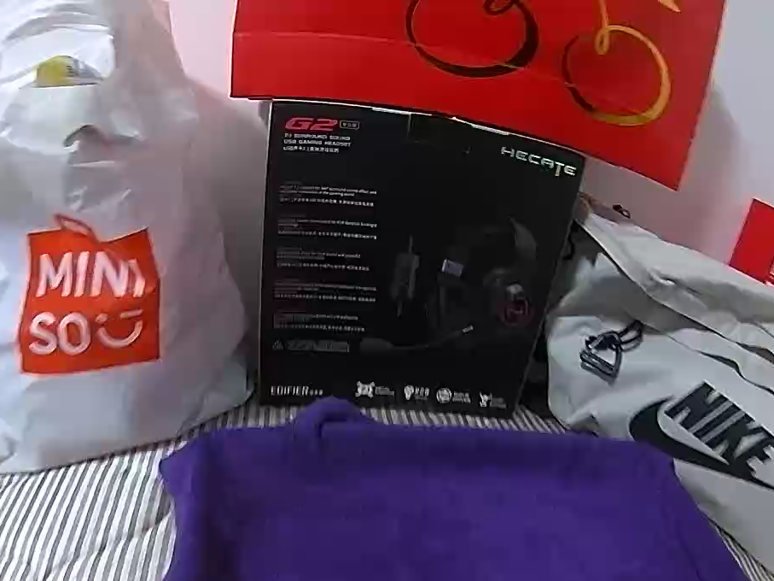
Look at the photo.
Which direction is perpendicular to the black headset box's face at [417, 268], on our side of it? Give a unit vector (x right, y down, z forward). x=0.15, y=0.32, z=-0.94
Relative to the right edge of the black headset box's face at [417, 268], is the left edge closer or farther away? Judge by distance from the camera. closer
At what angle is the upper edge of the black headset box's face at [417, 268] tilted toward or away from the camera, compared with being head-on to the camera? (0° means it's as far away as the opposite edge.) toward the camera by 17 degrees
